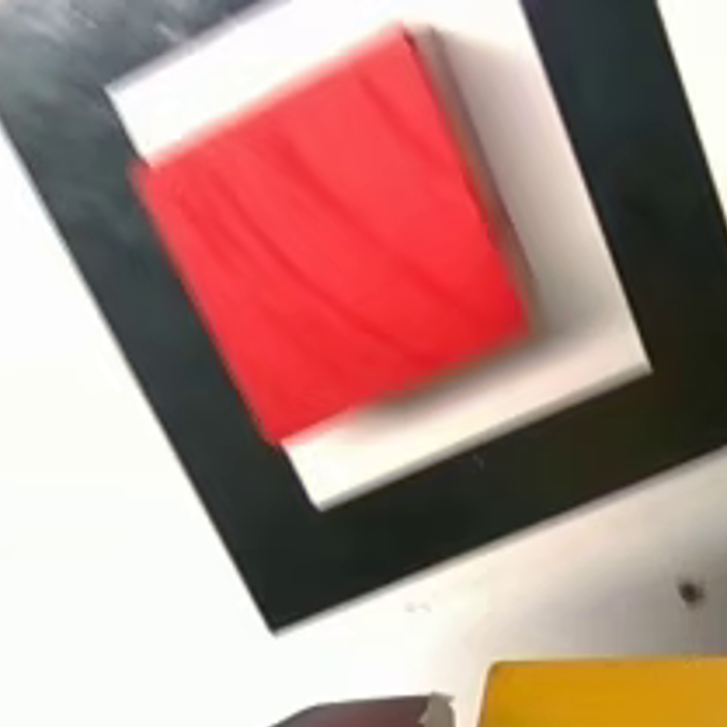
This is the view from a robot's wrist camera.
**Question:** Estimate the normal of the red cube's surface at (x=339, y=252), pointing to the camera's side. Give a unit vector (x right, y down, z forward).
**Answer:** x=-0.14, y=0.16, z=-0.98

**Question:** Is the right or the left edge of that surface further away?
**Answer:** left

